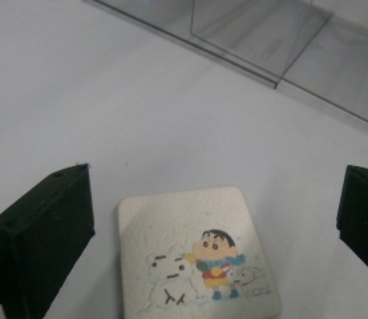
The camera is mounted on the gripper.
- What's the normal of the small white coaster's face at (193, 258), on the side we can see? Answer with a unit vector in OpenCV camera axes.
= (0.09, -0.62, -0.78)
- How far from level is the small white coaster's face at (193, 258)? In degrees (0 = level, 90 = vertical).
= 1 degree.
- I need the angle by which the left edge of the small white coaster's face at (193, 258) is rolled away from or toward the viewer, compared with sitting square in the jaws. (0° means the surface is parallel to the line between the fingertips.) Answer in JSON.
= {"direction": "toward", "degrees": 6}
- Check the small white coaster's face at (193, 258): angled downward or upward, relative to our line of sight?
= Up.
